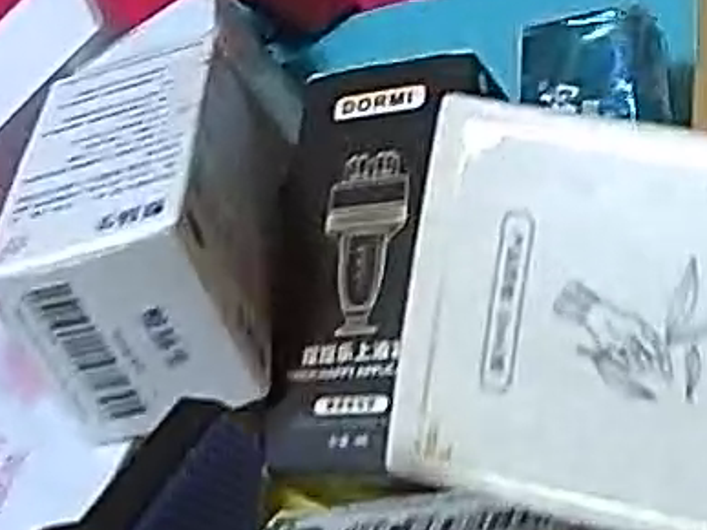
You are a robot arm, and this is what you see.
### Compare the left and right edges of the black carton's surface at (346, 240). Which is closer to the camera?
Right.

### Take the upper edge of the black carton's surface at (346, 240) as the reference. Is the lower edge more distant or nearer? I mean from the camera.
Nearer.

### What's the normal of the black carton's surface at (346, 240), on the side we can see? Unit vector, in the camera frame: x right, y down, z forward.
x=-0.63, y=-0.30, z=-0.72

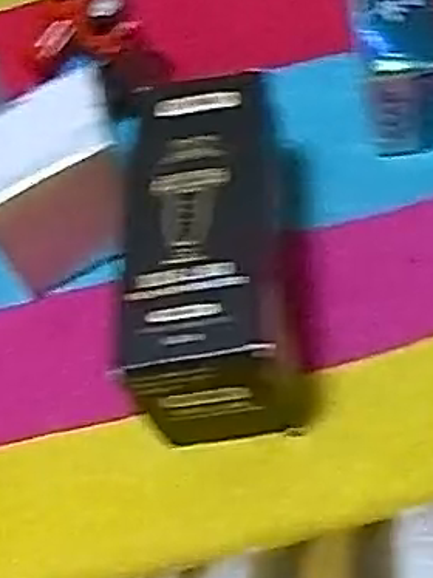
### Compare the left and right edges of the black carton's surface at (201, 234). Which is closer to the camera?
Right.

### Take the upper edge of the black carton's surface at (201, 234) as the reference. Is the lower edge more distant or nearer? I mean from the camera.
Nearer.

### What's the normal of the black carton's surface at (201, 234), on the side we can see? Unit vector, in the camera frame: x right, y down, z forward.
x=-0.28, y=-0.52, z=-0.81

